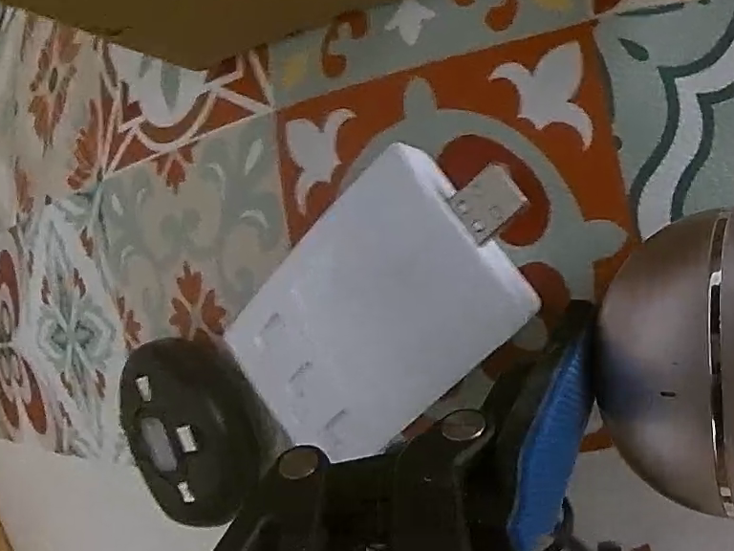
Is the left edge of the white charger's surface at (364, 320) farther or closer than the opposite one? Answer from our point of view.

Farther

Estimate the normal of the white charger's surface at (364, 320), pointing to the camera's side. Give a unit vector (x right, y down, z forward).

[-0.48, 0.13, -0.87]

